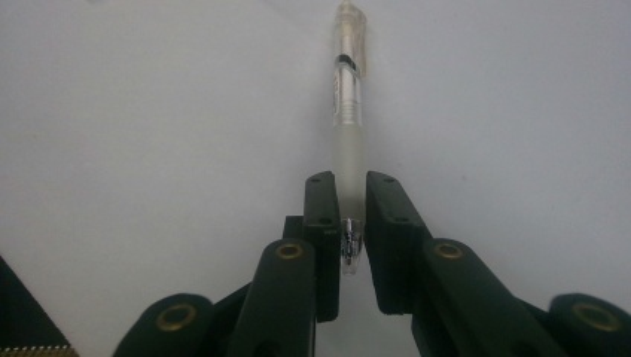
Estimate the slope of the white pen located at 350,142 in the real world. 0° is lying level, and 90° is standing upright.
12 degrees
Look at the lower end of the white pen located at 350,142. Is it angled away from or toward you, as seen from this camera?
toward
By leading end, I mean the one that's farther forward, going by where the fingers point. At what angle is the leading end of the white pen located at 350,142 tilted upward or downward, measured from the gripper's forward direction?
41 degrees up
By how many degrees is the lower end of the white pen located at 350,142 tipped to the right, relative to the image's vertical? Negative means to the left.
1
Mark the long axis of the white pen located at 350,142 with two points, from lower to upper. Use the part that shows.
351,273 and 347,0
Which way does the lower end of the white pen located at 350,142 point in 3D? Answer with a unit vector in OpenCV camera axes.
x=-0.04, y=0.85, z=-0.52
